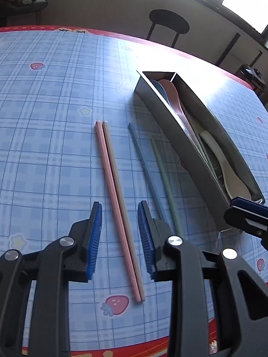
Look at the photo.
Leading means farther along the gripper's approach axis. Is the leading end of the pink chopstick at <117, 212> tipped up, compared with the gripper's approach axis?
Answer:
yes
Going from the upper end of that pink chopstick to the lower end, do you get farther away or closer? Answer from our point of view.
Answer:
closer
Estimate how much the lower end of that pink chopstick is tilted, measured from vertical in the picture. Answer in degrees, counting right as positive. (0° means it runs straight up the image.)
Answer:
13
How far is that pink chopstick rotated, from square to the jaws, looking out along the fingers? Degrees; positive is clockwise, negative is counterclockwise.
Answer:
-16
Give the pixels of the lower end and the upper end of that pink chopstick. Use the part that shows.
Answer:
<138, 302> and <97, 121>
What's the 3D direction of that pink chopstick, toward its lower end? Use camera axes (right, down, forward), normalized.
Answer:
x=0.24, y=0.92, z=-0.30
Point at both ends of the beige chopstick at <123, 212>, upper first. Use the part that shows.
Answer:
<104, 121> and <144, 301>
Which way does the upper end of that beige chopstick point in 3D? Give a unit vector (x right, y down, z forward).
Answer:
x=-0.23, y=-0.92, z=0.30
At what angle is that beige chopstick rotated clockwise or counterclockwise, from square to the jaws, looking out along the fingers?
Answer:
15° counterclockwise
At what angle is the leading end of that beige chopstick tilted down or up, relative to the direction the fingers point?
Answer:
51° up
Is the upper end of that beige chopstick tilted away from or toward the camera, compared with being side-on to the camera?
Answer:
away
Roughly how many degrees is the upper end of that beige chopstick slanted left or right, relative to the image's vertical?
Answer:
13° left
